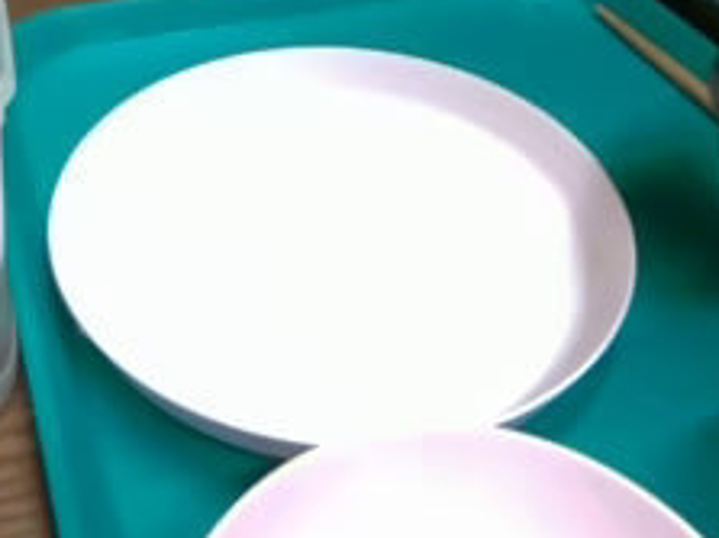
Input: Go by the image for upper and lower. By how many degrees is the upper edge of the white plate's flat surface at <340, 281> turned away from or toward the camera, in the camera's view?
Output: Away by 45°.
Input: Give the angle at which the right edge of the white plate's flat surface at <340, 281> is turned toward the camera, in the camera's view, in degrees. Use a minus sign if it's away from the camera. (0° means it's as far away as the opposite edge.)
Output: -5
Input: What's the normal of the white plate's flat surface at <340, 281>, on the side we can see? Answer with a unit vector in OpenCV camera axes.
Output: (0.08, -0.71, -0.70)
